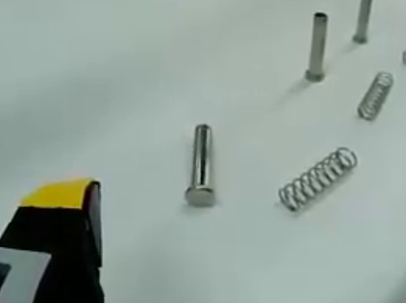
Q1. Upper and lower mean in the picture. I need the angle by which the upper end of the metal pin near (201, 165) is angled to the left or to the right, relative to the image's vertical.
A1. right by 3 degrees

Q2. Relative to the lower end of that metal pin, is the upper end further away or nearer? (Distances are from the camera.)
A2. further away

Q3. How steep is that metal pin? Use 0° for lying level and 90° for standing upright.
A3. 2 degrees

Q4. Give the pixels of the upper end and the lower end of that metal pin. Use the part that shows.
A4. (204, 124) and (200, 206)

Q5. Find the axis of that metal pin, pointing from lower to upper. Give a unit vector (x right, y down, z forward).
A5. x=0.06, y=-0.71, z=0.70

